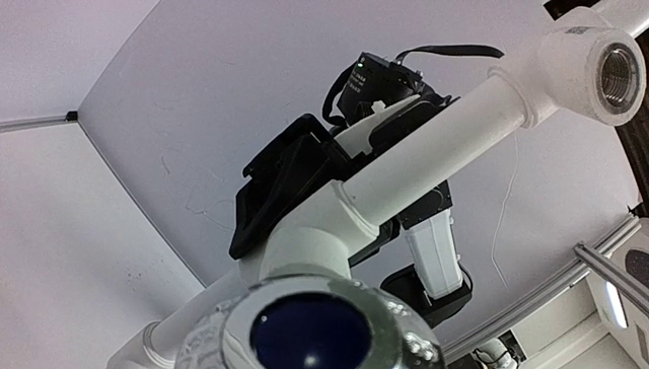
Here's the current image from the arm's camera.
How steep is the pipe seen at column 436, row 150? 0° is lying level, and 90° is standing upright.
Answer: 86 degrees
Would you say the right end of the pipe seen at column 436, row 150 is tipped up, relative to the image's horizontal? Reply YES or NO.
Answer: YES
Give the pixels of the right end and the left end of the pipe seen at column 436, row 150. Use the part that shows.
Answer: column 516, row 92 and column 355, row 208
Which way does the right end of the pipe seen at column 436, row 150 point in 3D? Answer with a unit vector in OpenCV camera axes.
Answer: [0.75, -0.59, -0.29]
